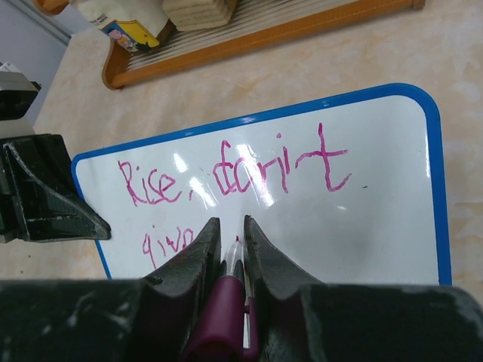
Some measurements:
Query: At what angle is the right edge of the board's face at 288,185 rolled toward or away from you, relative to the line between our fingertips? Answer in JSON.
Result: {"direction": "toward", "degrees": 28}
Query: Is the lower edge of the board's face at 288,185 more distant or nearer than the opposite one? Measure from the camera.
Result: More distant
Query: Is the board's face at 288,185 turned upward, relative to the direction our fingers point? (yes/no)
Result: Yes
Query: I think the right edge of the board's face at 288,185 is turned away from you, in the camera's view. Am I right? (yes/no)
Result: No
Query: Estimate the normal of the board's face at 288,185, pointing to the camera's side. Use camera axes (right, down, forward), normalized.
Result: (-0.45, 0.27, -0.85)
